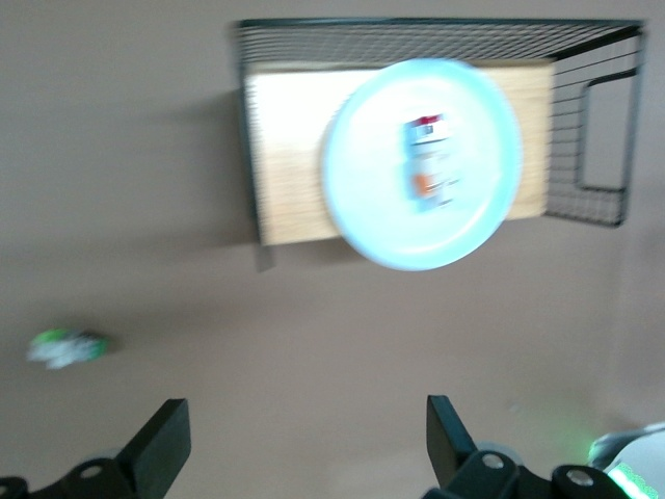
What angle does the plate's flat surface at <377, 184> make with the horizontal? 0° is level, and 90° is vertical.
1 deg.
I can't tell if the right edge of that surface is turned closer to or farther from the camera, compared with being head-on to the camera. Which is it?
Farther from the camera.
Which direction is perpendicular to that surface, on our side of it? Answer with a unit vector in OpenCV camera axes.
(0.20, 0.24, -0.95)
